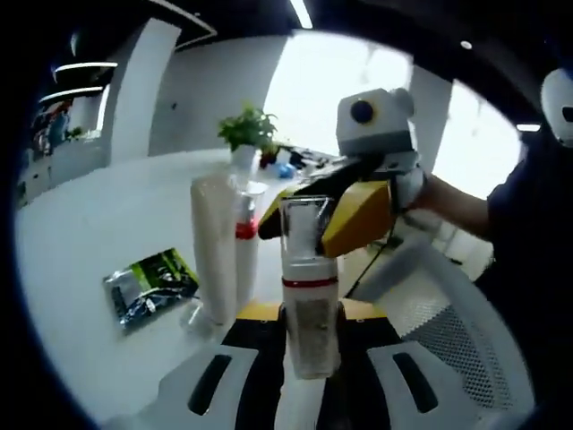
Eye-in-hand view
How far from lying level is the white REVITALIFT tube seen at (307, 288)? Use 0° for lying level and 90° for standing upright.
63°
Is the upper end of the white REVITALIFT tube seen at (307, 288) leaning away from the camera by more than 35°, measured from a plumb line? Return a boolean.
false
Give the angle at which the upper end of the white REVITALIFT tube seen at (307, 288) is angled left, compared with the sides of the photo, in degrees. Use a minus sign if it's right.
6
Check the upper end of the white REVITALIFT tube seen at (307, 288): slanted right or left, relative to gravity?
left
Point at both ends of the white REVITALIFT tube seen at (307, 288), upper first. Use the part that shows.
(298, 196) and (317, 378)
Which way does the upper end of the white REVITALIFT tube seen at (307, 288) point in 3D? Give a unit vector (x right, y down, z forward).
(-0.10, -0.99, -0.06)
